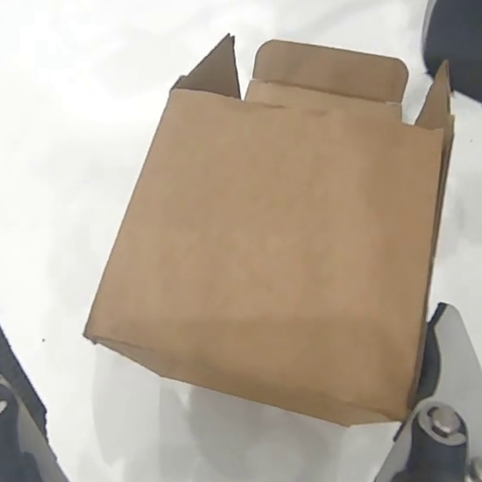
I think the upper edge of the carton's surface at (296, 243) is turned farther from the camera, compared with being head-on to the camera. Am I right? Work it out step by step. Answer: Normal (right, down, forward): [0.03, -0.43, -0.90]
Result: Yes
